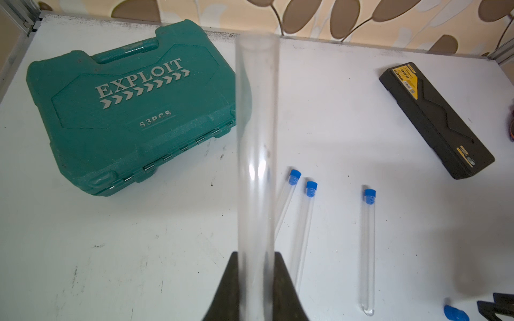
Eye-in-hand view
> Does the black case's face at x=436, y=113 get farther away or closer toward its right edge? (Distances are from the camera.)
Farther away.
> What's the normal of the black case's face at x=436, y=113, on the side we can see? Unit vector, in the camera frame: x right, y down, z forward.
[0.15, -0.36, -0.92]
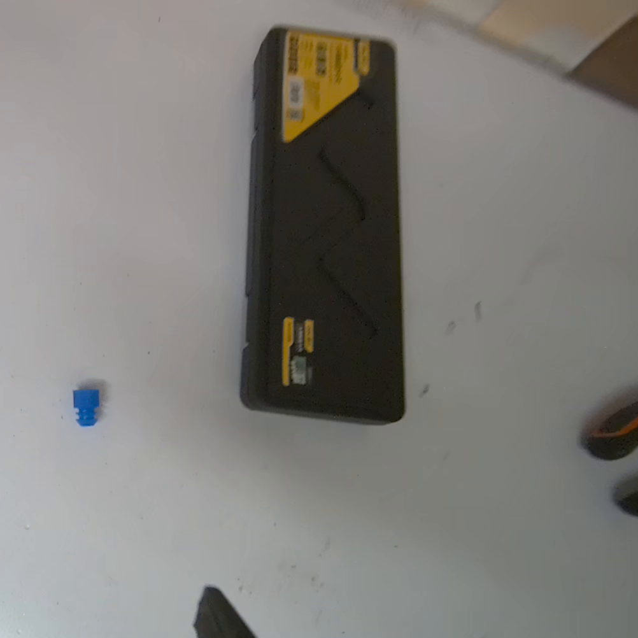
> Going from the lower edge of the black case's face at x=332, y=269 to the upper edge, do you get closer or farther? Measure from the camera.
Farther.
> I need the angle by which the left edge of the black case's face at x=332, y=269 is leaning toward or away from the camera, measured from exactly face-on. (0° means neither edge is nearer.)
33 degrees toward the camera.
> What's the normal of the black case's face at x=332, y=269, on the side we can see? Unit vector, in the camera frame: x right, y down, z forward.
[0.50, -0.30, -0.82]
